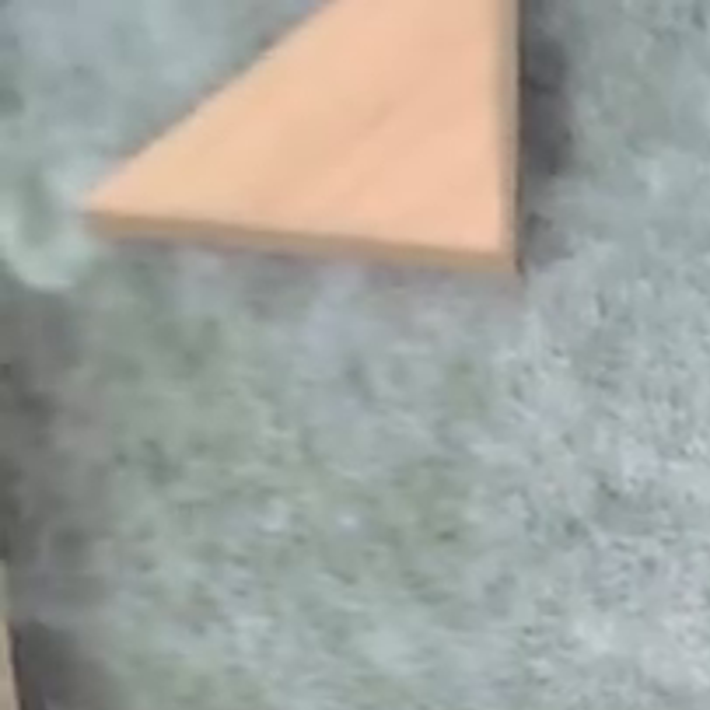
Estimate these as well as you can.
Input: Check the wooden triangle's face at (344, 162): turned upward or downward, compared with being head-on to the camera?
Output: Up.
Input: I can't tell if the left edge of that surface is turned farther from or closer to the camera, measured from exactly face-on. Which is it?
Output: Farther.
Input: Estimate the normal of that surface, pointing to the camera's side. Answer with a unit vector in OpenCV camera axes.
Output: (-0.26, -0.23, -0.94)
